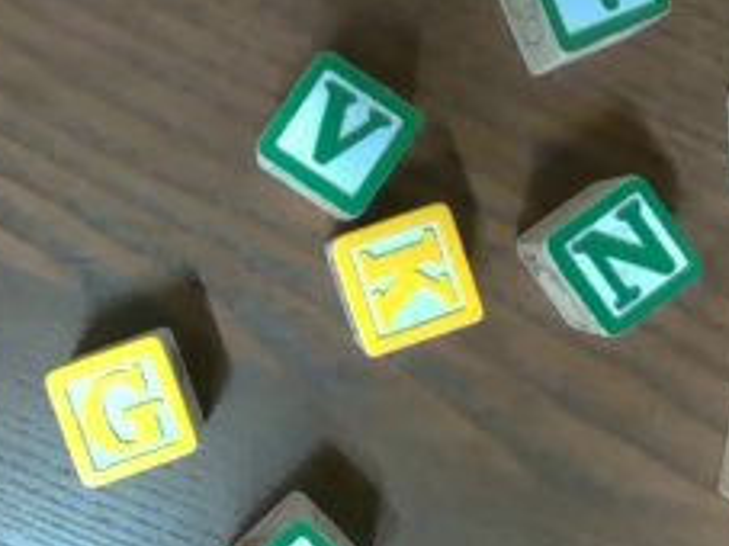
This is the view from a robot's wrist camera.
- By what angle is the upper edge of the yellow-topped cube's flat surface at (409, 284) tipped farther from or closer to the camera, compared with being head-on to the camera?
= closer by 2 degrees
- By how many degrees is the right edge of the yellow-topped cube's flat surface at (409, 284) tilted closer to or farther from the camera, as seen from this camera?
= farther by 8 degrees
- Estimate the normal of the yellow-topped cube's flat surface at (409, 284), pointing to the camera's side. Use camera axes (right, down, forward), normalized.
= [0.10, 0.02, -1.00]
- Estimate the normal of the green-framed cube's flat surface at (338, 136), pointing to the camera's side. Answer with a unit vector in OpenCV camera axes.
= [0.10, 0.00, -0.99]
